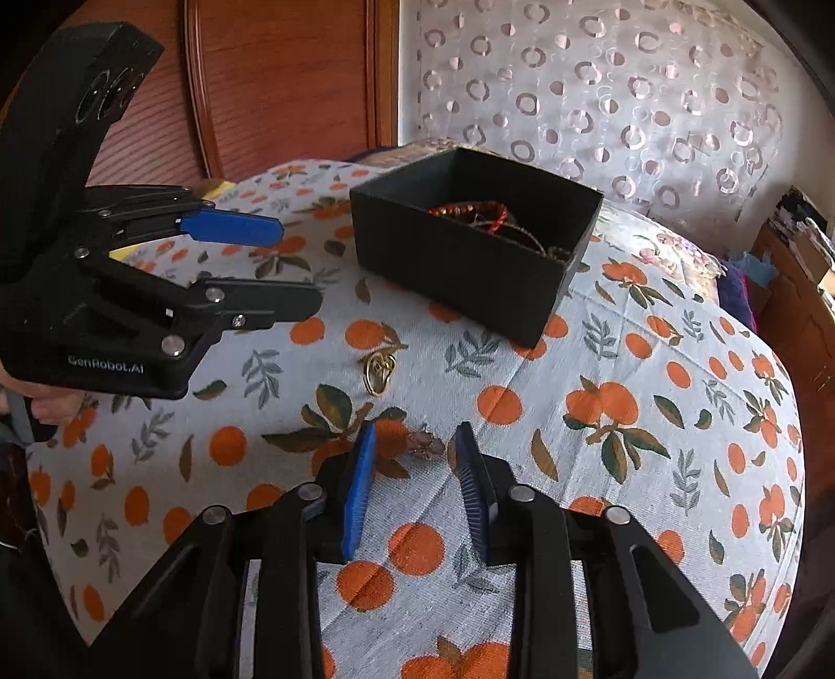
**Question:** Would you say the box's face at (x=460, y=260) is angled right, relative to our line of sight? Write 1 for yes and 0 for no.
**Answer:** 0

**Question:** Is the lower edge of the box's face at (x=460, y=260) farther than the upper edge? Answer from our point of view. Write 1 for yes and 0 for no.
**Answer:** 1

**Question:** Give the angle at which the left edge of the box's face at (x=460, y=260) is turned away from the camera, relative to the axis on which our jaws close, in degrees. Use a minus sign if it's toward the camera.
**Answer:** 36

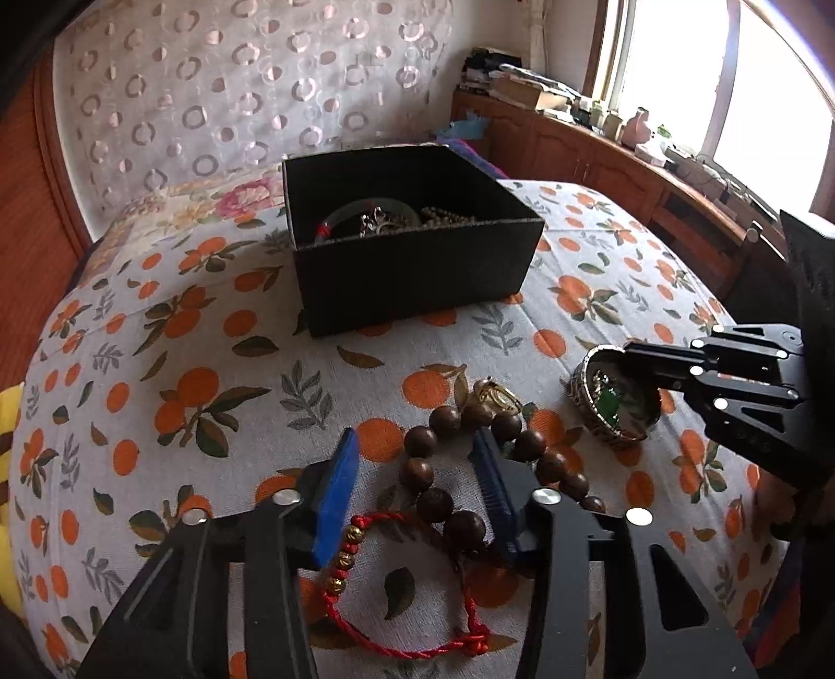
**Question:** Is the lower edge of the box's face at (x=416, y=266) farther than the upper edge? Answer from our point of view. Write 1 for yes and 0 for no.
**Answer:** 1

